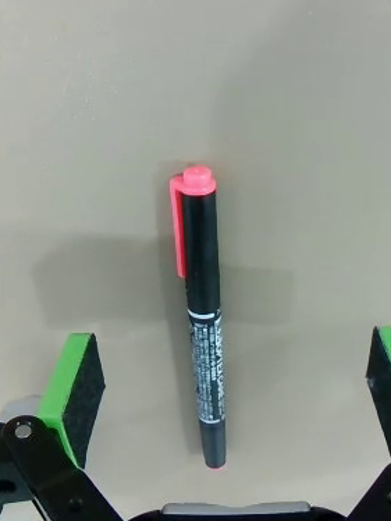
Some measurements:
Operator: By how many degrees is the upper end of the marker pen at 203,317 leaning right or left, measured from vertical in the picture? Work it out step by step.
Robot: Ends: upper 190,166; lower 218,468
Result: left by 5 degrees
